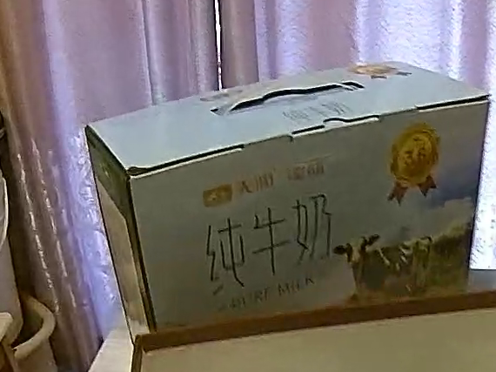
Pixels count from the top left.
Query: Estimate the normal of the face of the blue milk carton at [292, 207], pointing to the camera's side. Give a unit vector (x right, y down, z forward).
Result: (0.42, 0.33, -0.84)
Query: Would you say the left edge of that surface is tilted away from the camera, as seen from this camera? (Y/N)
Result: N
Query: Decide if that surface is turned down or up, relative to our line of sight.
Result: down
